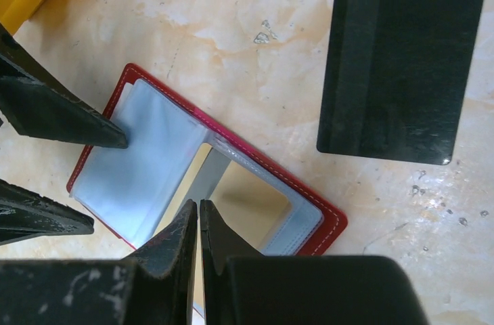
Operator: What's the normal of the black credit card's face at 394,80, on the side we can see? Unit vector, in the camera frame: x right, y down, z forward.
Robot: x=-0.33, y=0.10, z=-0.94
